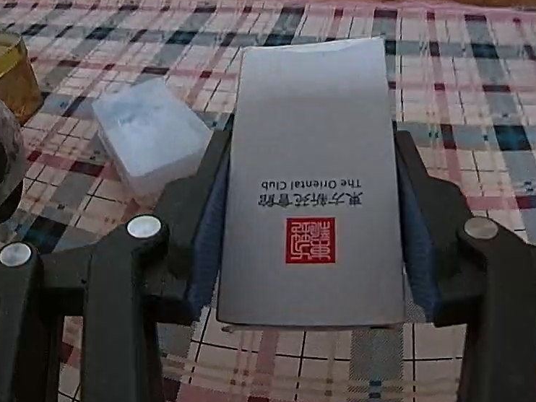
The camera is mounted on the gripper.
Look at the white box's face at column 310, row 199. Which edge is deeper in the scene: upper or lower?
Upper.
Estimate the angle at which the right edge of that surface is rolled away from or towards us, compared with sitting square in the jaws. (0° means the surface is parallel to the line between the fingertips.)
Towards by 5 degrees.
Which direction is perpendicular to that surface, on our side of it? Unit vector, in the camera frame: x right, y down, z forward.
[-0.17, -0.29, -0.94]
